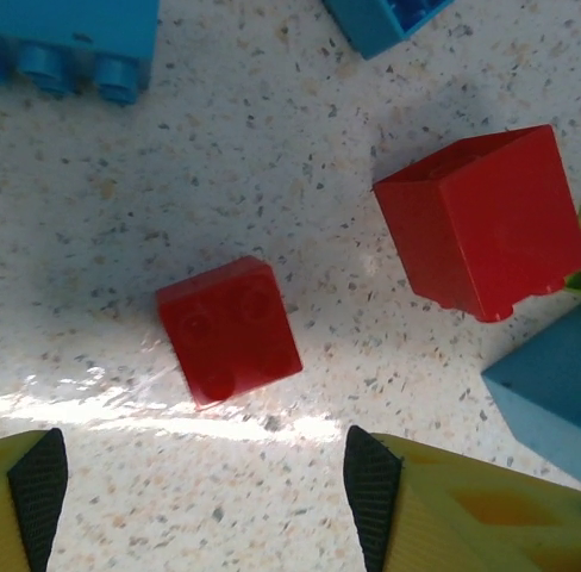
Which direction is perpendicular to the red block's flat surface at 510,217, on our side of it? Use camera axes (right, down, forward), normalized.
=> [0.30, 0.20, -0.93]
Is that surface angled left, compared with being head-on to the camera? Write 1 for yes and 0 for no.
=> 0
